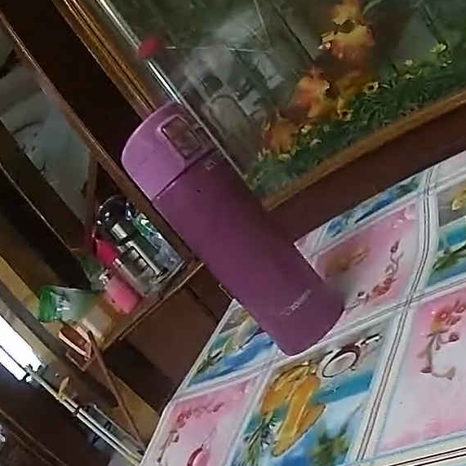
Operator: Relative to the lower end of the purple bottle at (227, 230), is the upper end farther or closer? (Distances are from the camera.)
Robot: Closer.
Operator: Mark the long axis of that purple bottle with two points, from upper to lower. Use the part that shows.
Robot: (138, 125) and (321, 337)
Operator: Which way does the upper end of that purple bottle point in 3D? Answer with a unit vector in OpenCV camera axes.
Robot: (-0.65, -0.74, -0.16)
